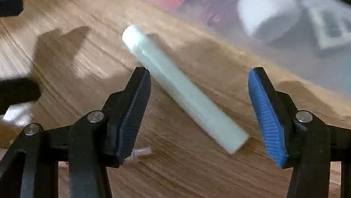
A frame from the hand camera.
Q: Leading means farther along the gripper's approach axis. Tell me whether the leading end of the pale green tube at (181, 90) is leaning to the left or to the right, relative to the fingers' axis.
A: Left.
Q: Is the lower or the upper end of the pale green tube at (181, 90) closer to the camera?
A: Lower.
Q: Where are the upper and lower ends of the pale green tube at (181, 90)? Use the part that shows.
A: (126, 28) and (241, 146)
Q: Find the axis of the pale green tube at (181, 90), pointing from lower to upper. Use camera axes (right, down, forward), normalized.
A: (-0.64, -0.70, 0.31)
